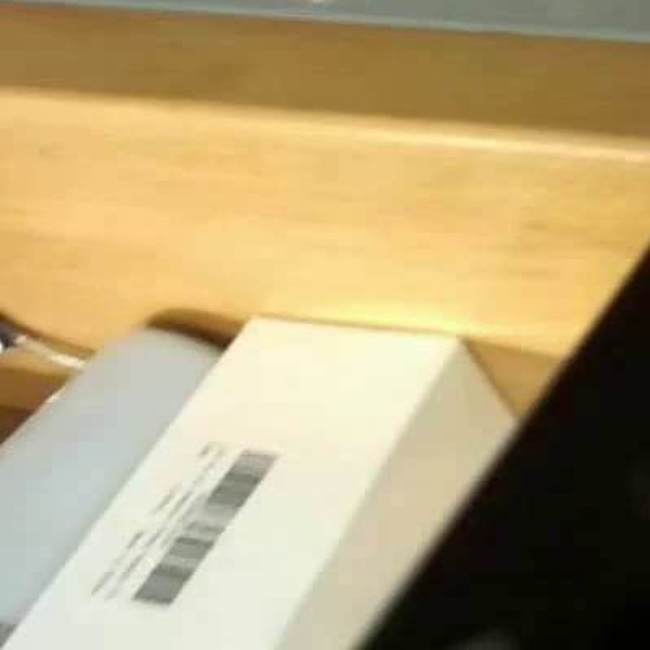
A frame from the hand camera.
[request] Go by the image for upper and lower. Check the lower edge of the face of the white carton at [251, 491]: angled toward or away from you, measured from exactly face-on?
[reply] Toward
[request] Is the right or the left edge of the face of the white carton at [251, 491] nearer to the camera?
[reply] Right
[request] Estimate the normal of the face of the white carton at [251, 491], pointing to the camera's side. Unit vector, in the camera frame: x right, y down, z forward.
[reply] (-0.44, -0.59, -0.67)
